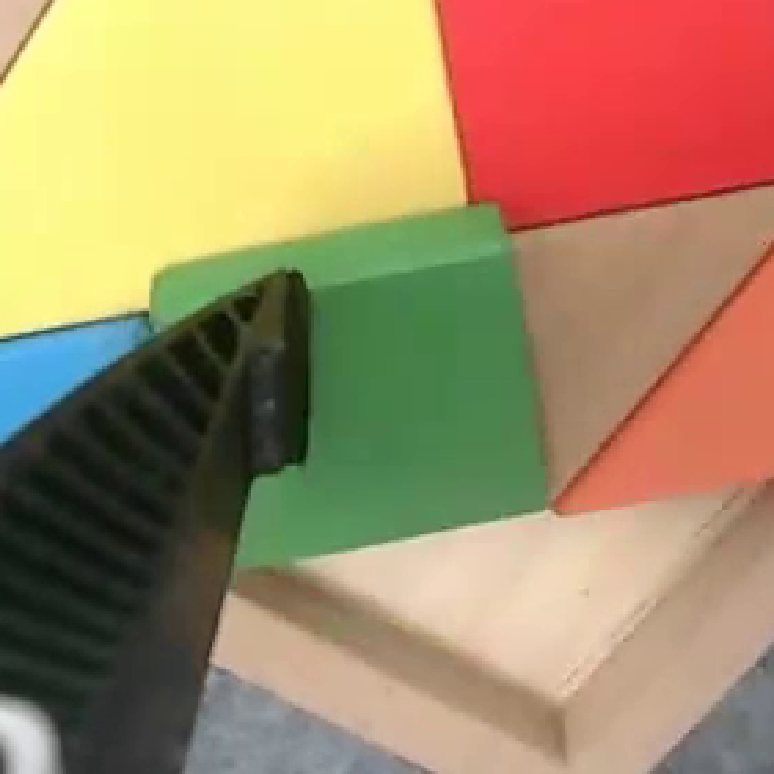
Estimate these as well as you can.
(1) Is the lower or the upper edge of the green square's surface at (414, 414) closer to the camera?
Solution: The upper edge
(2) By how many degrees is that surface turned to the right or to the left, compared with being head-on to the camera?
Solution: 7° to the right
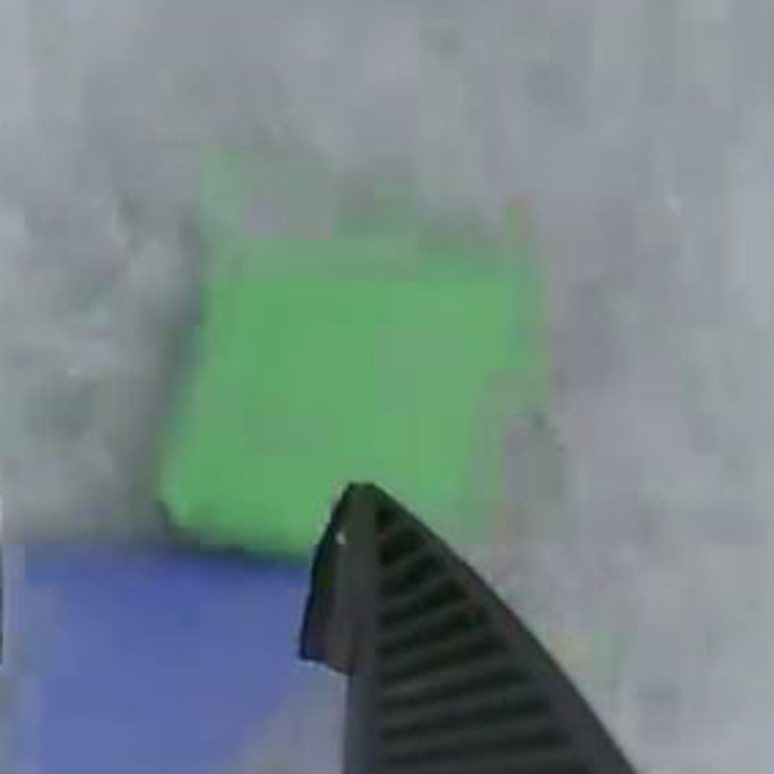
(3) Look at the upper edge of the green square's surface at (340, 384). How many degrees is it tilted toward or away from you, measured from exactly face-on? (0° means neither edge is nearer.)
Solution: 10° toward me
